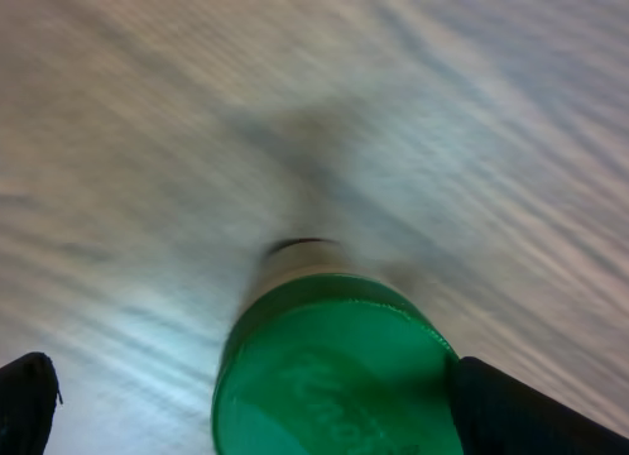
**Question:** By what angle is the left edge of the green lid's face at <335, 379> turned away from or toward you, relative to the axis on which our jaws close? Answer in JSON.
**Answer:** {"direction": "away", "degrees": 5}

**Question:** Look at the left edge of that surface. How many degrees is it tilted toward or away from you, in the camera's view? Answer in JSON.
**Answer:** {"direction": "toward", "degrees": 6}

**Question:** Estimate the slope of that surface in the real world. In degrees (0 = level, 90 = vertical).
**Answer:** 7 degrees

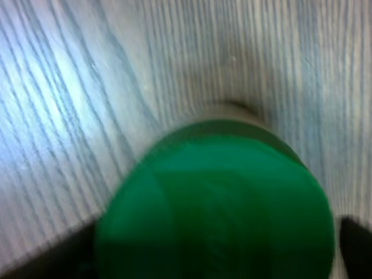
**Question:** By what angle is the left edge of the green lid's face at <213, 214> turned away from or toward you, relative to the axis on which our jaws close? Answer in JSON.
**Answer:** {"direction": "toward", "degrees": 3}

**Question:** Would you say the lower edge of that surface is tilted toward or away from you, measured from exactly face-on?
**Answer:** Away

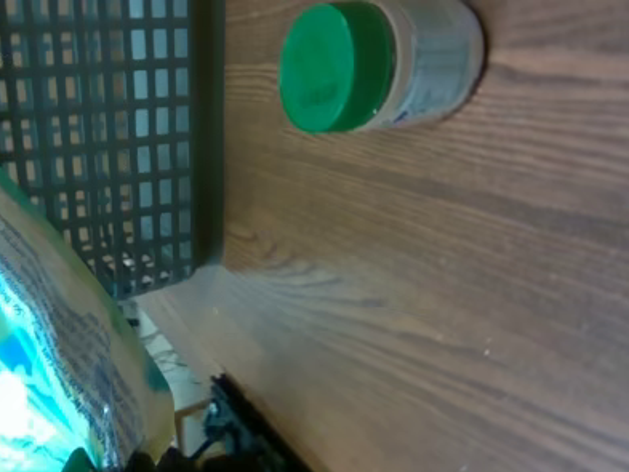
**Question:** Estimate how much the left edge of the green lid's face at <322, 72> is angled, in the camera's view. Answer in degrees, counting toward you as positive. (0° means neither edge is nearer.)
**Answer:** -47

